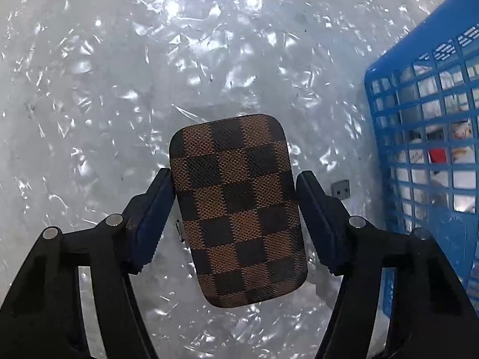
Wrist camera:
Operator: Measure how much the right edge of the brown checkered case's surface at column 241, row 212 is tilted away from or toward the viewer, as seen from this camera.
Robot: Away from the viewer by 5°.
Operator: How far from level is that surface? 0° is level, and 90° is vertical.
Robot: 8°.
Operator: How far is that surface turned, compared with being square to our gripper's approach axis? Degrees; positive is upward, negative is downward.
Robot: 32
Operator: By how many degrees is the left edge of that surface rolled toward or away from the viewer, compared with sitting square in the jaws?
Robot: Toward the viewer by 4°.
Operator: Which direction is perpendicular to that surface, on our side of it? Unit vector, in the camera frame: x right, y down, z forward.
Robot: [0.08, -0.01, -1.00]
